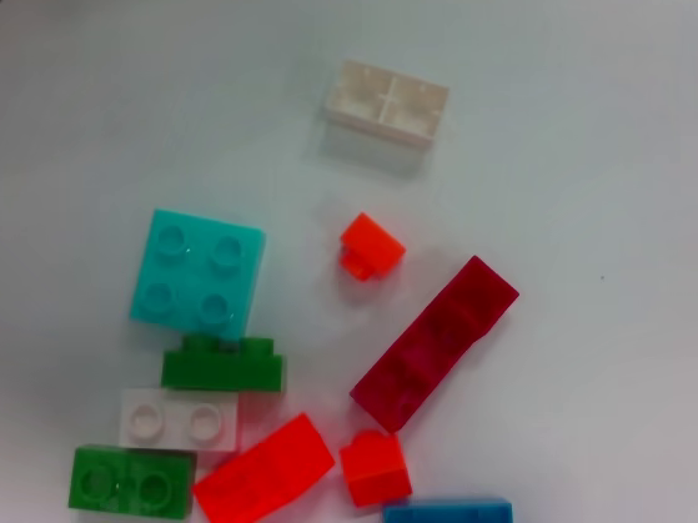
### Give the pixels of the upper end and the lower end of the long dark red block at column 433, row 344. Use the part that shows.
column 497, row 273 and column 369, row 414

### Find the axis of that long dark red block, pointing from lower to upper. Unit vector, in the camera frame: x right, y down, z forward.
(0.68, -0.73, 0.08)

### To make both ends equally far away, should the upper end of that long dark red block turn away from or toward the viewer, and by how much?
Turn it toward the viewer by 4 deg

